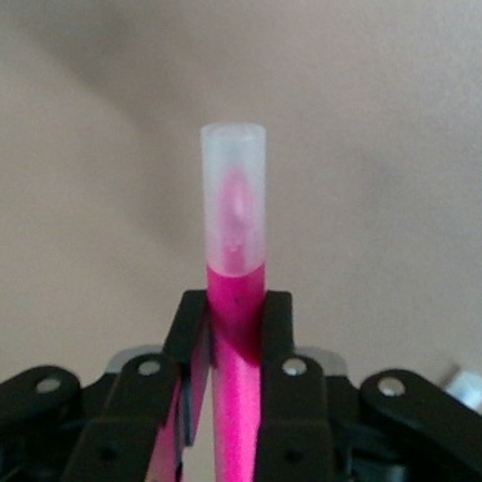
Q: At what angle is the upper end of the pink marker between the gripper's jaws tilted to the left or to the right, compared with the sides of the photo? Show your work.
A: Ends: upper [233, 123]; lower [236, 481]
Result: 0°
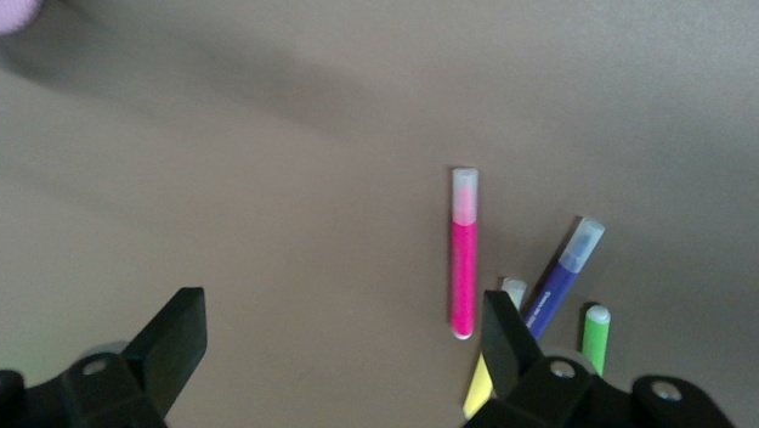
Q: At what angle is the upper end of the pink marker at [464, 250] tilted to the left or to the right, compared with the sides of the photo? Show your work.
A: Ends: upper [465, 168]; lower [463, 338]
Result: To the right by 1°
